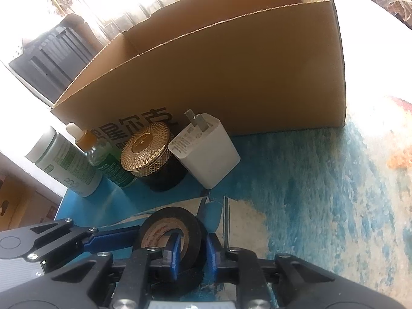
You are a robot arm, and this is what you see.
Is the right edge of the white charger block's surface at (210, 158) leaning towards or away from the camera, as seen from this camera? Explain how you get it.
Normal (right, down, forward): [0.50, 0.41, -0.76]
Result: Away
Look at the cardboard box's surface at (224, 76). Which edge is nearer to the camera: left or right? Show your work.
Normal (right, down, forward): [-0.21, 0.81, -0.54]
Result: Right
